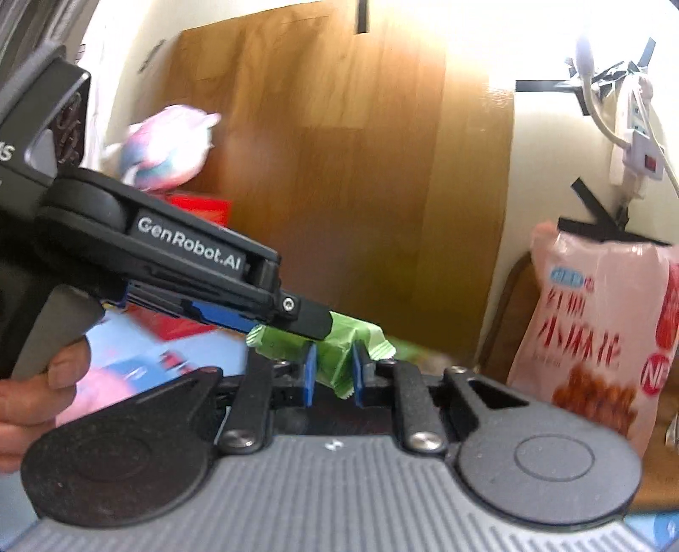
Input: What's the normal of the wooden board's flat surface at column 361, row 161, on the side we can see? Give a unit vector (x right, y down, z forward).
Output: [-0.42, 0.11, -0.90]
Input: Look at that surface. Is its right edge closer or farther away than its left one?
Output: closer
